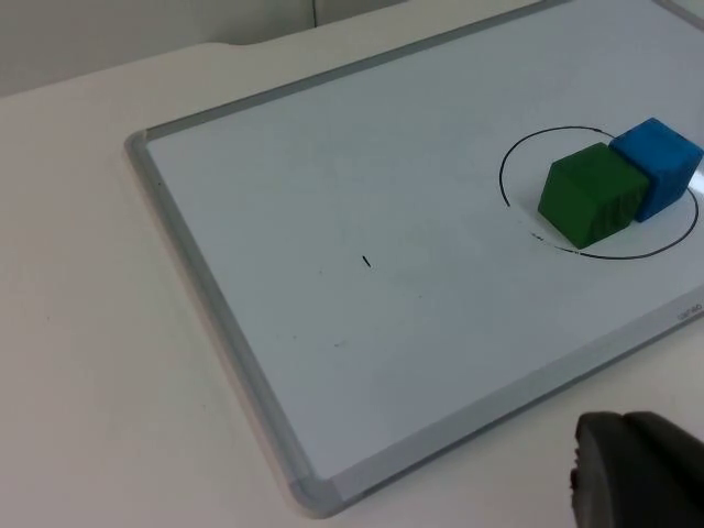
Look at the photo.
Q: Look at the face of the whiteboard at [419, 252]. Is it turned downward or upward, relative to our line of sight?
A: Up.
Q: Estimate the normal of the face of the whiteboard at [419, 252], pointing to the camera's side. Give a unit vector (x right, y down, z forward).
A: x=-0.04, y=-0.66, z=-0.75
